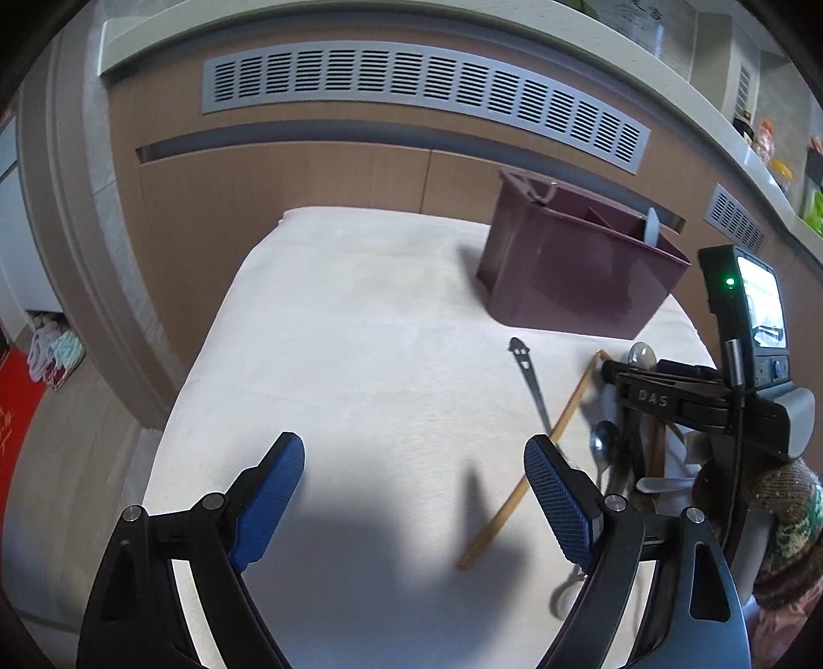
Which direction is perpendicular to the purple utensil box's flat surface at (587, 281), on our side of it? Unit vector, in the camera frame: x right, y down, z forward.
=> x=0.04, y=0.73, z=-0.68
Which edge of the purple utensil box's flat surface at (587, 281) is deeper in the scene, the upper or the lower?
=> lower
